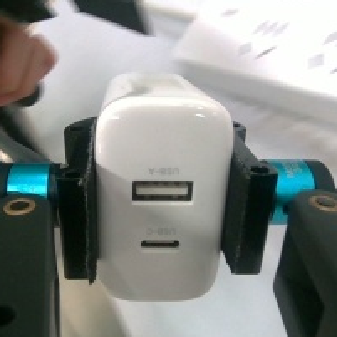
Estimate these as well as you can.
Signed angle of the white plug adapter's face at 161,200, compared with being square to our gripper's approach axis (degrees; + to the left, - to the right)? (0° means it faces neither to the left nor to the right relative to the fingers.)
3
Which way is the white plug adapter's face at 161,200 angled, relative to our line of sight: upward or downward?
Downward
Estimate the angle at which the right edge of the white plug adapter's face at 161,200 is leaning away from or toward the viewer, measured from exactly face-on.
3 degrees away from the viewer
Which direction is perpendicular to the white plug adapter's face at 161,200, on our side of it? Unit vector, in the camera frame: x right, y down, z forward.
(0.07, 0.29, -0.95)
